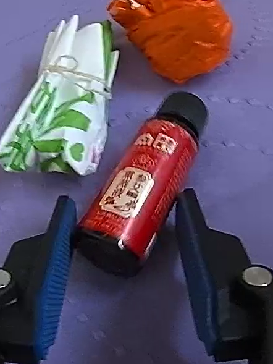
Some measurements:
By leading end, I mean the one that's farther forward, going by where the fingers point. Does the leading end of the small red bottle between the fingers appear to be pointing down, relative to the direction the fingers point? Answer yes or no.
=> No
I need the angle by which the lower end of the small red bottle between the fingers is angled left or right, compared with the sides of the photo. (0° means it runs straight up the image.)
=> 27° left
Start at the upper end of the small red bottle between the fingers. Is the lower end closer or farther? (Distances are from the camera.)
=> Closer
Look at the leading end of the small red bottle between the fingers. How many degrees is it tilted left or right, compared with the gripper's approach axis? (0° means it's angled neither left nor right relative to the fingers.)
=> 30° right
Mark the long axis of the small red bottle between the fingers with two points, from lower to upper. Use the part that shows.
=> (100, 268) and (191, 93)
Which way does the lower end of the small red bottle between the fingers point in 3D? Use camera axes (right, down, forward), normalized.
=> x=-0.41, y=0.77, z=-0.49
